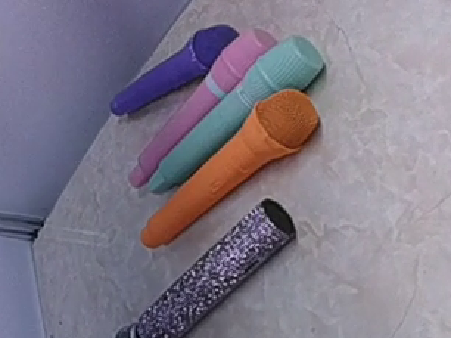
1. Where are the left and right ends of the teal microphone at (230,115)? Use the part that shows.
(153,192) and (310,42)
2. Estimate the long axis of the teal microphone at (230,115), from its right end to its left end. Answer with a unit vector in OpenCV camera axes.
x=-0.57, y=0.50, z=0.65
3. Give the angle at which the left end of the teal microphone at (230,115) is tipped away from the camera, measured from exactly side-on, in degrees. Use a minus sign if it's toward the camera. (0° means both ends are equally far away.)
38
